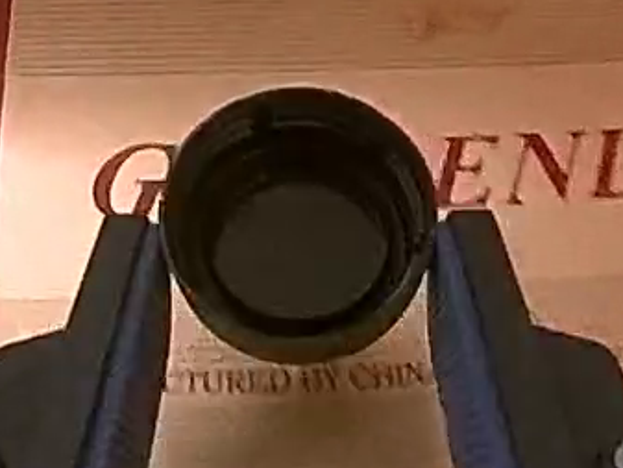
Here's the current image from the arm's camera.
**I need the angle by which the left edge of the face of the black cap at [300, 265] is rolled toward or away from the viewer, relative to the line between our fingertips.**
away by 5°

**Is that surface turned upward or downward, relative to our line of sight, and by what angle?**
up by 4°

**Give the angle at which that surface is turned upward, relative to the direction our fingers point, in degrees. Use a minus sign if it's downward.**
35

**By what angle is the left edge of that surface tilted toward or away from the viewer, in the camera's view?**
away by 5°

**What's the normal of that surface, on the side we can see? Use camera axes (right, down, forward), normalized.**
(-0.07, -0.10, -0.99)

